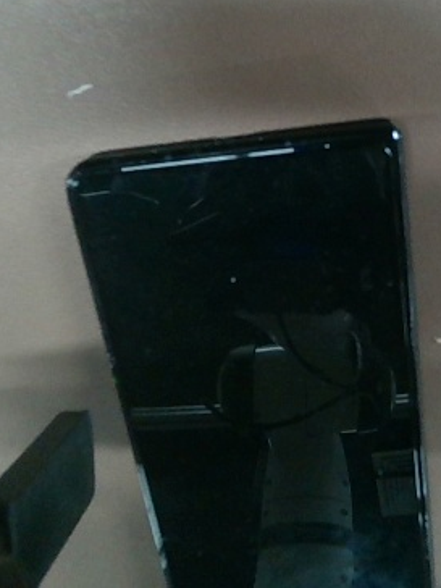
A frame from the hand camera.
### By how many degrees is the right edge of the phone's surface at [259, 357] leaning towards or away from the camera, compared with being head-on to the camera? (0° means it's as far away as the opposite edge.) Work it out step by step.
Normal (right, down, forward): (-0.15, 0.42, -0.90)
Result: Towards by 6 deg

